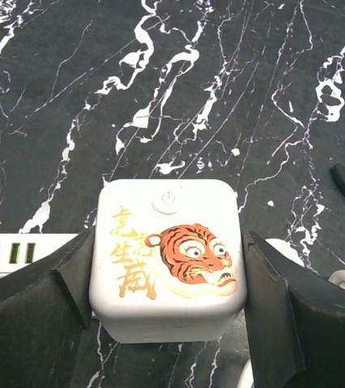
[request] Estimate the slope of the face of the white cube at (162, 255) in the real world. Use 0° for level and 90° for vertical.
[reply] 9 deg
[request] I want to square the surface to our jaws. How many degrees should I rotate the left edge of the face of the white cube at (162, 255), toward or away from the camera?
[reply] Turn it away from the camera by 3 deg
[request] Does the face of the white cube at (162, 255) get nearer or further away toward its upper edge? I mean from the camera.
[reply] Further away
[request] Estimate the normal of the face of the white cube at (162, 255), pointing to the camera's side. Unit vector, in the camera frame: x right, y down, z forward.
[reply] [0.02, -0.51, -0.86]
